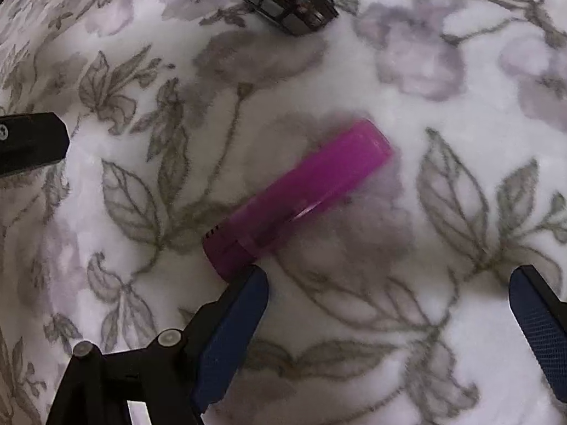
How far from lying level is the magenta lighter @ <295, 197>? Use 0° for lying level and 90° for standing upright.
0°
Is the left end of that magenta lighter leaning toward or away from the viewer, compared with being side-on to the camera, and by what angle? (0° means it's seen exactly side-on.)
0°
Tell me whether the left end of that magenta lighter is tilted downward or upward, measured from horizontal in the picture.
Down
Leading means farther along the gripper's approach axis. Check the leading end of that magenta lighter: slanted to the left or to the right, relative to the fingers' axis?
Right
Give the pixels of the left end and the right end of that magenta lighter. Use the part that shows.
<209, 262> and <383, 134>
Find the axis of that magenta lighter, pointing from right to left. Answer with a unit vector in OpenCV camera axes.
x=-0.81, y=0.59, z=0.05
